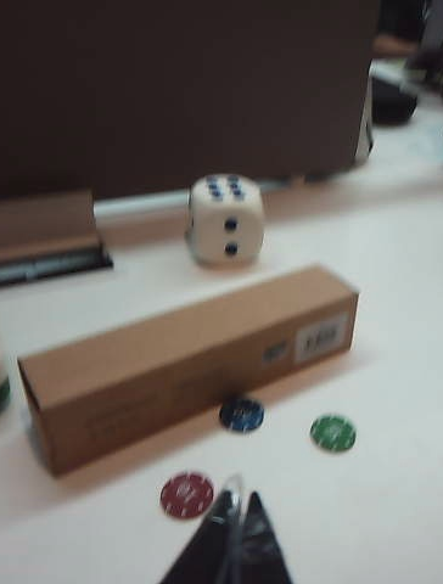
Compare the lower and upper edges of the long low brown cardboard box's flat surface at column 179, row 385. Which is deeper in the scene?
the lower edge
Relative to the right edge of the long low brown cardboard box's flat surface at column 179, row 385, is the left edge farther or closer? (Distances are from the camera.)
closer
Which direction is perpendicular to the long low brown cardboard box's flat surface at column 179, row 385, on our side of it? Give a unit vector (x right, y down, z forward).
x=0.49, y=0.44, z=-0.75
